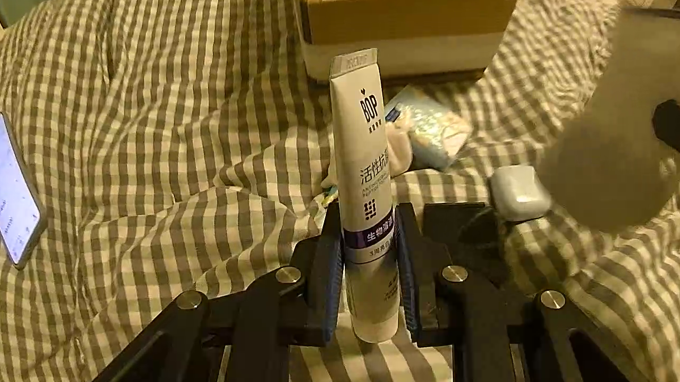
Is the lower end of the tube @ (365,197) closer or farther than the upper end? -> Farther
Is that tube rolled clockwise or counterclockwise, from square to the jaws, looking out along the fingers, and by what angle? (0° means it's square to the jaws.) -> 5 degrees counterclockwise
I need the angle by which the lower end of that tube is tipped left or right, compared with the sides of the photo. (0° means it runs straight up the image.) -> 5 degrees right
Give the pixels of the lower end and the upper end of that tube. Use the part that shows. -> (380,342) and (352,50)
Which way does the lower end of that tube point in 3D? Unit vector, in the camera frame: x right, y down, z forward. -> [0.11, 0.89, 0.43]
